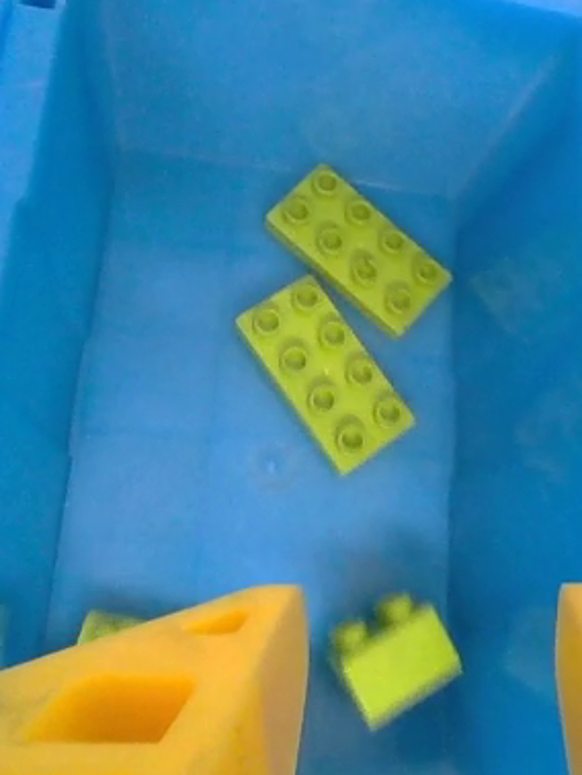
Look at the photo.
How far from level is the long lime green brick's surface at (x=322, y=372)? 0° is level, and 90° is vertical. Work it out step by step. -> Normal (right, down, forward): [0.07, -0.25, -0.97]
Up: [0.13, -0.22, -0.97]
Result: 4 degrees
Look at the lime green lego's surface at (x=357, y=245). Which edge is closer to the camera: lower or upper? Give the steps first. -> Normal (right, down, forward): [0.10, -0.16, -0.98]
Result: the lower edge
